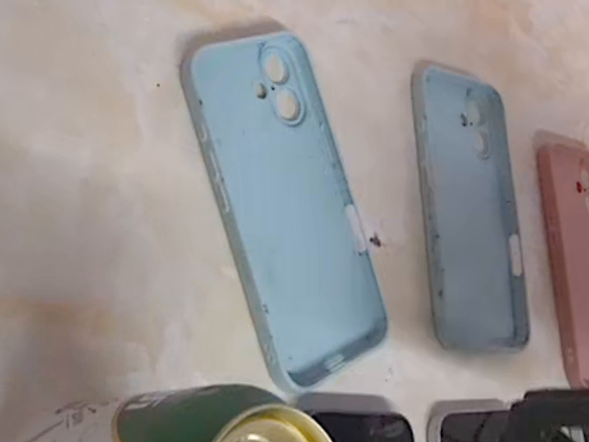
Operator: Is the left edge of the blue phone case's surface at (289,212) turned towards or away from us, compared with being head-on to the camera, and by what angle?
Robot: Towards by 43°.
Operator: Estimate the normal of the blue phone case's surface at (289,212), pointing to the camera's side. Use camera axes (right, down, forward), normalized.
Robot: [0.67, -0.19, -0.72]
